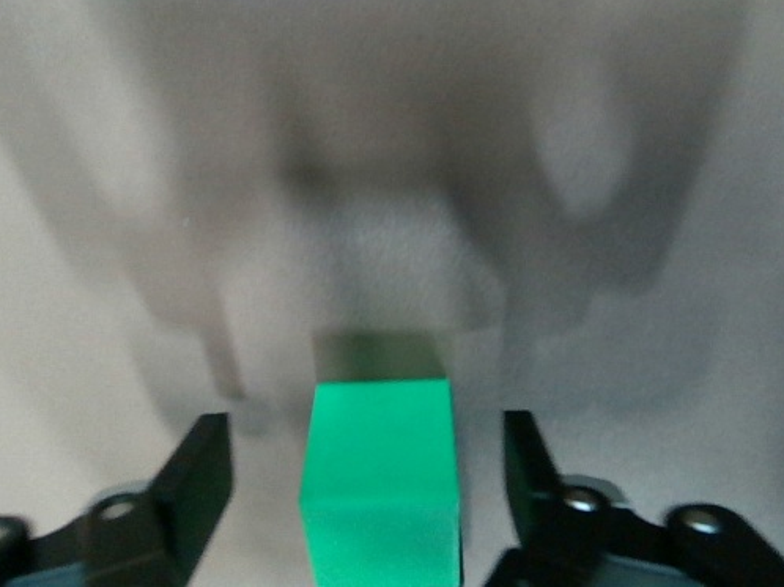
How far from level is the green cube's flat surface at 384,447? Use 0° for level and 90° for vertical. 80 degrees
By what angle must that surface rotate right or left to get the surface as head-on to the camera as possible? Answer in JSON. {"turn": "right", "degrees": 2}
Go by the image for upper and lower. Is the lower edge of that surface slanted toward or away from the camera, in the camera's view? Toward
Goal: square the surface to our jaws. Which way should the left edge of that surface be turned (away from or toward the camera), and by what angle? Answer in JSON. {"turn": "none", "degrees": 0}
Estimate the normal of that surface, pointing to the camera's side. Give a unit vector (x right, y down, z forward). x=-0.01, y=-0.87, z=-0.49
